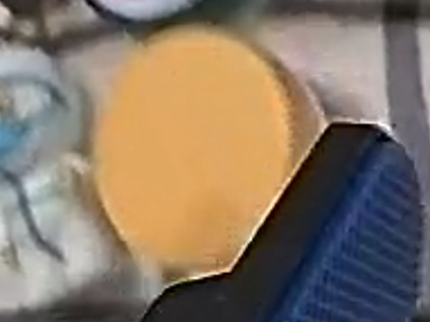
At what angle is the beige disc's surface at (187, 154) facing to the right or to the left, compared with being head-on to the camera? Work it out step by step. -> Normal (right, down, forward): [-0.55, -0.15, -0.82]
Result: to the left by 35°
